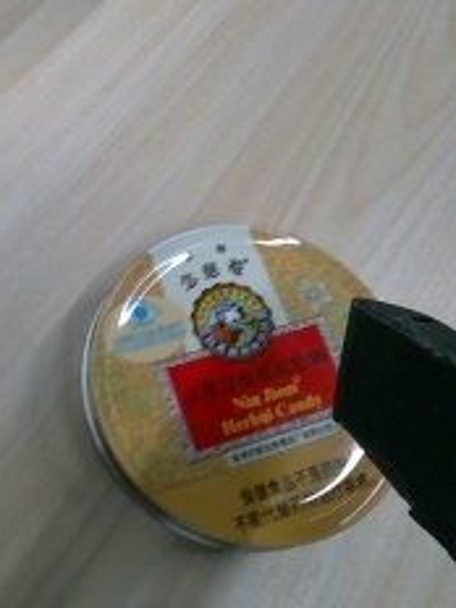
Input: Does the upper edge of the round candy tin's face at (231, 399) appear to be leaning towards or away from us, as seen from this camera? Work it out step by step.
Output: Normal (right, down, forward): x=0.30, y=-0.34, z=-0.89
Result: Away from us.
